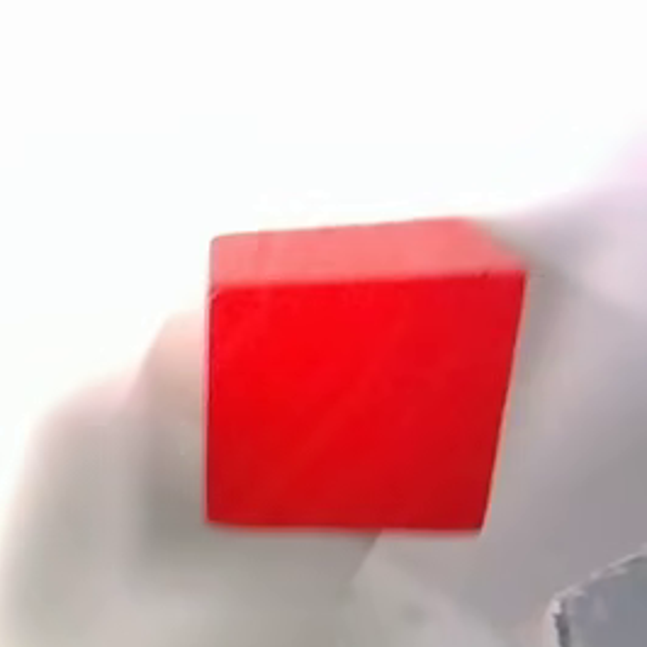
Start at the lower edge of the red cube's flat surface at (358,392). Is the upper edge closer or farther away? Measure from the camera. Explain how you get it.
Normal (right, down, forward): [0.09, 0.26, -0.96]
Result: Closer.
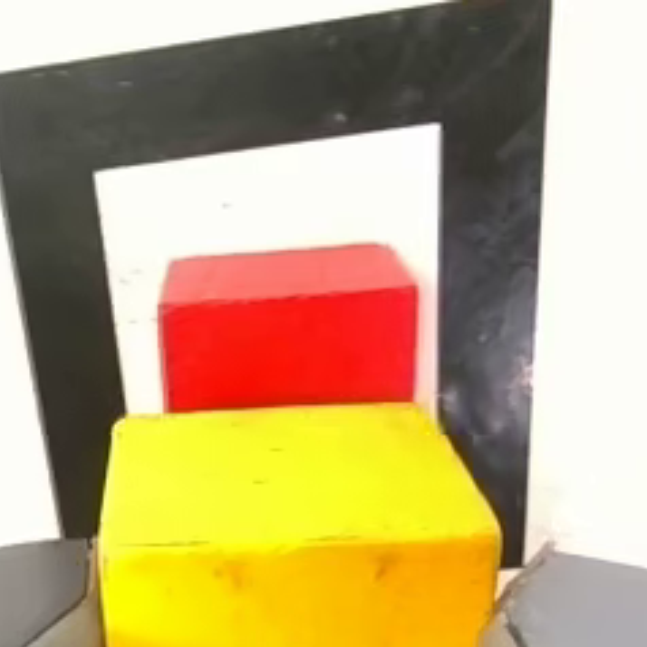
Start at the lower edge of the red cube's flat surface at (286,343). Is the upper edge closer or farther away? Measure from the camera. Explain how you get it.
Normal (right, down, forward): [0.10, 0.20, -0.97]
Result: Closer.
